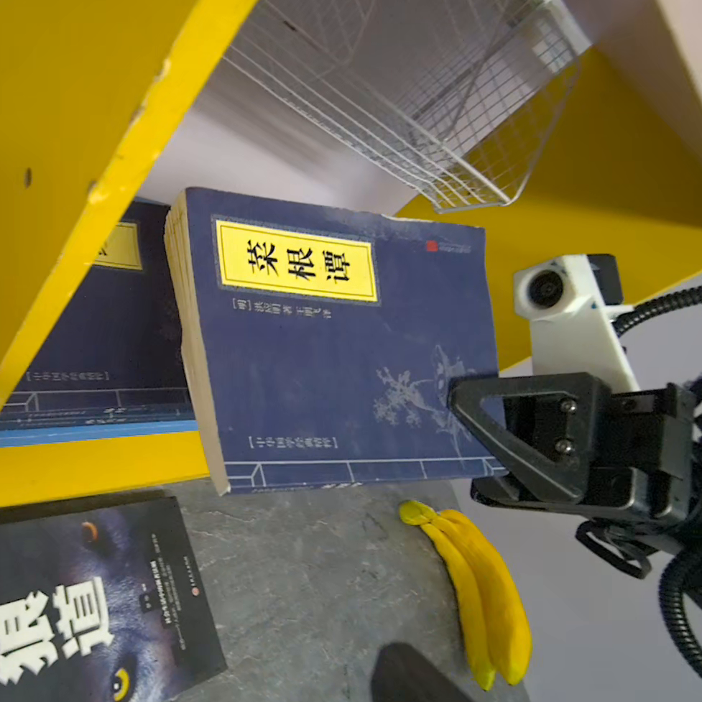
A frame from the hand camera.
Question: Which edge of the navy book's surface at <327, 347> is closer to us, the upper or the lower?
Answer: lower

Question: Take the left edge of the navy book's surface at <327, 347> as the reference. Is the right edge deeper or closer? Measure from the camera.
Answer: deeper

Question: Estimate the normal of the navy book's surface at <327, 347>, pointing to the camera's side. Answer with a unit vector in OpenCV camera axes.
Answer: [0.66, -0.30, -0.69]

